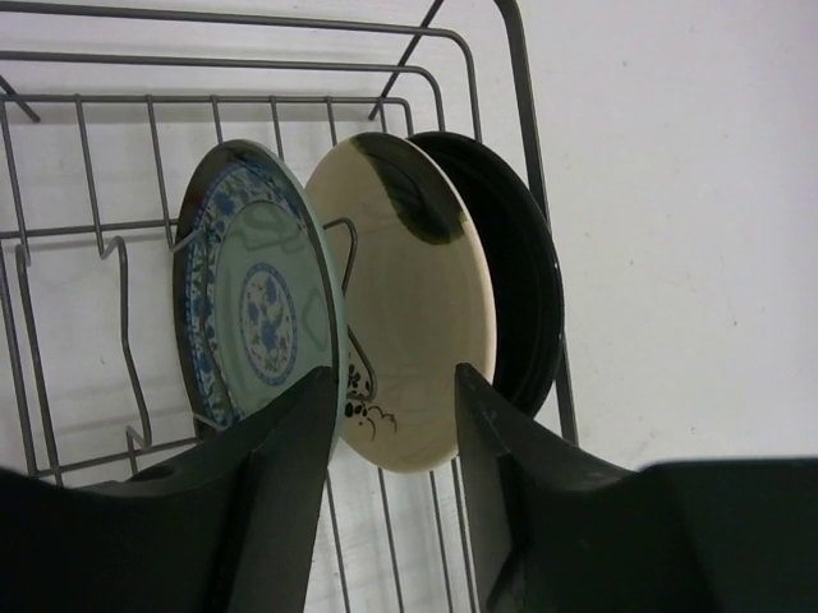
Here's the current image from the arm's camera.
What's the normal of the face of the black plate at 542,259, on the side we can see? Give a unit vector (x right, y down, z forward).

[-0.61, 0.13, -0.78]

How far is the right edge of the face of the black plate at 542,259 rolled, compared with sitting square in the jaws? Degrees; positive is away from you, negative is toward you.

-37

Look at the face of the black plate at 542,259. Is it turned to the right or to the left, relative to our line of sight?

to the left

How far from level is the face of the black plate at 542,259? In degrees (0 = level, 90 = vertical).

60°

